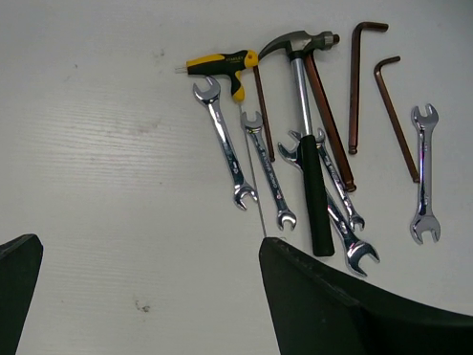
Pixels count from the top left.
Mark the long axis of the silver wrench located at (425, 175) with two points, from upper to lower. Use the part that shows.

(425, 104) and (424, 243)

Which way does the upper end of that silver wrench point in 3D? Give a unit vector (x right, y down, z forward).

x=0.07, y=-0.98, z=0.20

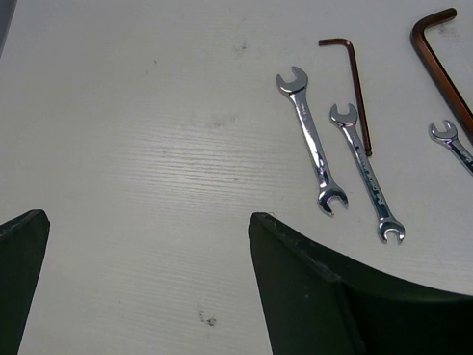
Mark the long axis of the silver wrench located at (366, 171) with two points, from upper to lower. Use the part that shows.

(338, 102) and (395, 244)

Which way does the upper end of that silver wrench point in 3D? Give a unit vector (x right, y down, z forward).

x=-0.26, y=-0.93, z=0.26

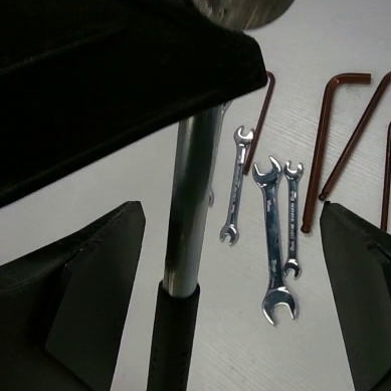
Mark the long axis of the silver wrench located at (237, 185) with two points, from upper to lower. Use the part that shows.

(245, 126) and (228, 244)

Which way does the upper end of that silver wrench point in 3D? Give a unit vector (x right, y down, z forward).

x=0.16, y=-0.98, z=0.12

